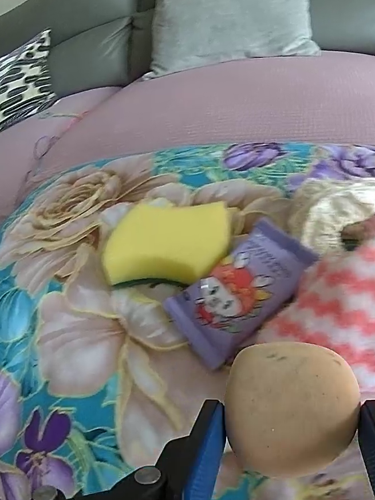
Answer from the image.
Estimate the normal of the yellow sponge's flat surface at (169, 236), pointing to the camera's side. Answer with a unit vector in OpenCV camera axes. x=-0.23, y=-0.68, z=-0.70
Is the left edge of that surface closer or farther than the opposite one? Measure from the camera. Farther
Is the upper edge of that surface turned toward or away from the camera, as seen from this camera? Away
